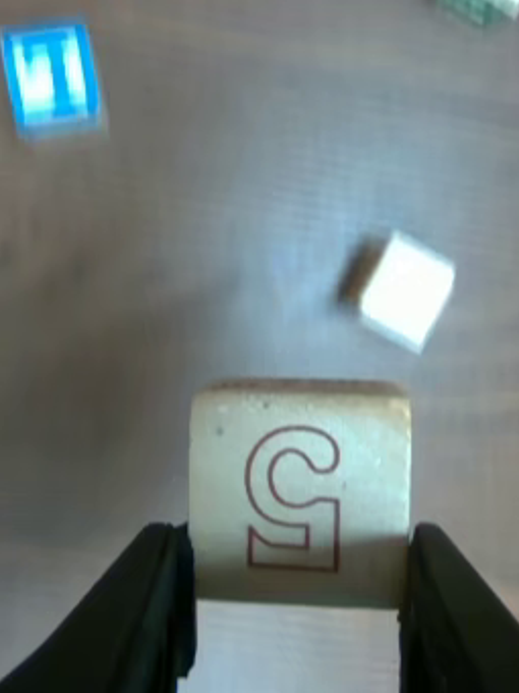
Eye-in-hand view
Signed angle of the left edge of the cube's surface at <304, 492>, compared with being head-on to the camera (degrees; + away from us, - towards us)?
1
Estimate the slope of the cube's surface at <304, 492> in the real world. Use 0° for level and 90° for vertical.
12 degrees
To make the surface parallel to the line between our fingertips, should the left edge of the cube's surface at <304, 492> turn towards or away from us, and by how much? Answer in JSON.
{"turn": "towards", "degrees": 4}
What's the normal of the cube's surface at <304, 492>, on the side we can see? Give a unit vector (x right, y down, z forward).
(-0.08, 0.01, -1.00)
